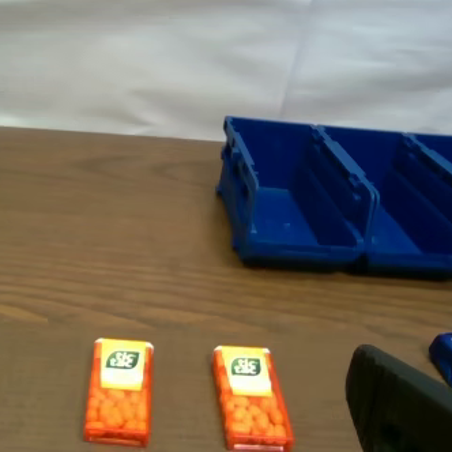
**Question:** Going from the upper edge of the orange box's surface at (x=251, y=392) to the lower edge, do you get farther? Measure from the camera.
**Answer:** Nope

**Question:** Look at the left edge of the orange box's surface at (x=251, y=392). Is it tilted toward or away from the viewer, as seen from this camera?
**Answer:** Toward

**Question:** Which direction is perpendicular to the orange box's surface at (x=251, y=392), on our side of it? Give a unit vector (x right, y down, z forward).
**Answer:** (0.16, -0.80, -0.58)

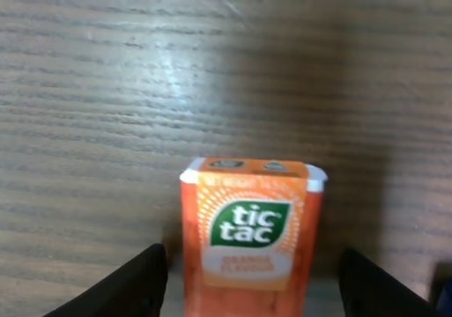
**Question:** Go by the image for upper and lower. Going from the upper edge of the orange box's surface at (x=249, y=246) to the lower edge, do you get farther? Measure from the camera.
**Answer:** Yep

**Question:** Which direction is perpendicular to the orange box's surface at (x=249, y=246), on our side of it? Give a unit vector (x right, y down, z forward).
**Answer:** (-0.08, 0.29, -0.95)

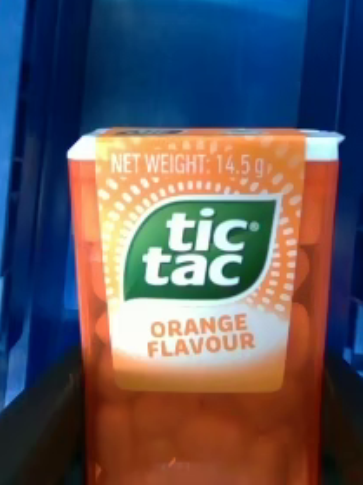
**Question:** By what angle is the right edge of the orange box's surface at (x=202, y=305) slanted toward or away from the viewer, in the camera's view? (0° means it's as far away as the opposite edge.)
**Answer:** Away by 2°

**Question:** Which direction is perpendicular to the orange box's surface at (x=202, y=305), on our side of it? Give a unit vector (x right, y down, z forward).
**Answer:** (0.00, 0.23, -0.97)

